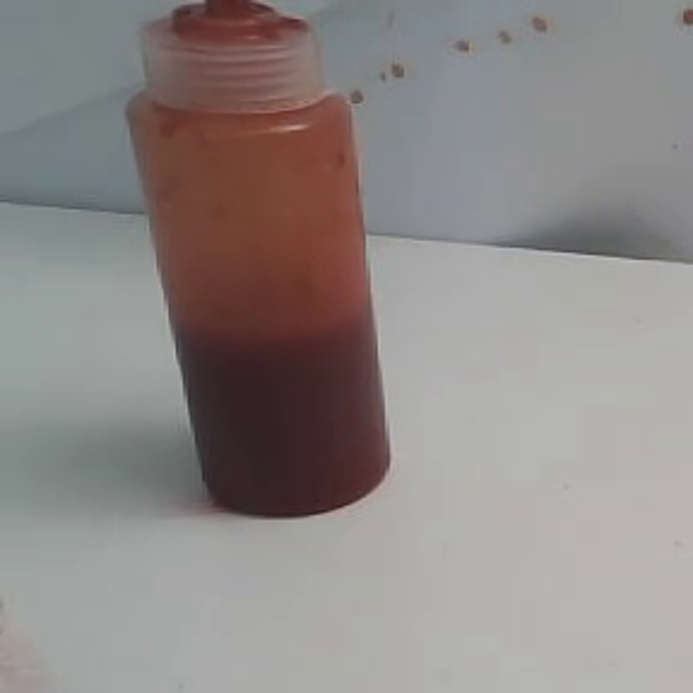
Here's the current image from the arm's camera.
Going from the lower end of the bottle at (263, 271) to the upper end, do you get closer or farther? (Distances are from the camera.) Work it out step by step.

Ends: upper (220, 0); lower (301, 515)
Axis, lower to upper (right, down, forward): (-0.08, -0.91, -0.41)
Result: Closer

